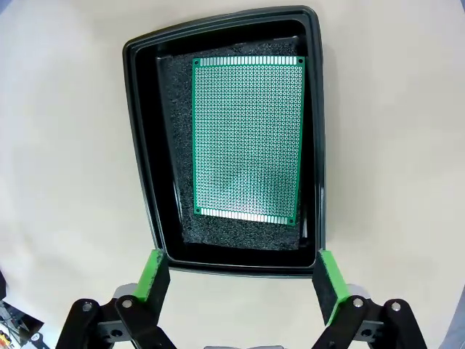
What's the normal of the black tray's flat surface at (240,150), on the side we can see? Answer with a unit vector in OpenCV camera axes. x=-0.26, y=0.25, z=-0.93
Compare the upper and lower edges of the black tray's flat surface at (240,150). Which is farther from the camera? Lower
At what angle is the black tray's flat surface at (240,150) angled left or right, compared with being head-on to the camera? Left by 14°
